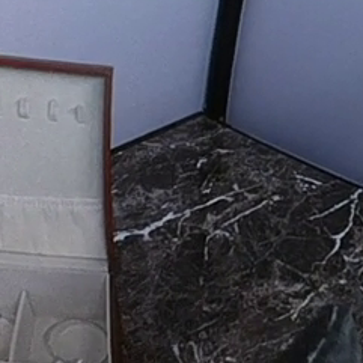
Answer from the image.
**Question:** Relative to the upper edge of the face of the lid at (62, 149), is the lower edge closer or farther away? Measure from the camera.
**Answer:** Farther away

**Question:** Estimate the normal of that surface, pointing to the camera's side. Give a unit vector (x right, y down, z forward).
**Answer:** (0.03, 0.35, -0.94)

